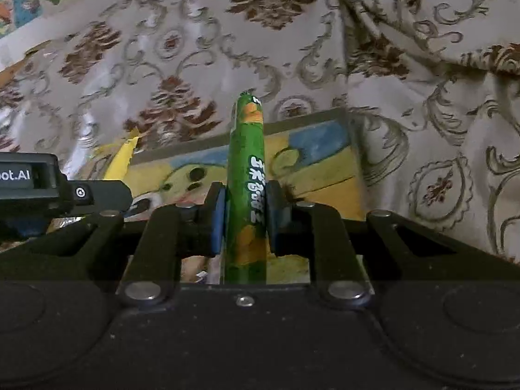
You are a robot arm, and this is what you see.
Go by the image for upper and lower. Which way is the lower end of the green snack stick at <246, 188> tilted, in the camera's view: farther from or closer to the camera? Closer.
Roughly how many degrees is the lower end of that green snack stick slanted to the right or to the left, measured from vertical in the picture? 1° left.
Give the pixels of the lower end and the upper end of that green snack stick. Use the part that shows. <244, 283> and <248, 93>
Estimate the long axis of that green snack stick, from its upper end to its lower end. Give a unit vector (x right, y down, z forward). (0.01, 0.81, -0.58)
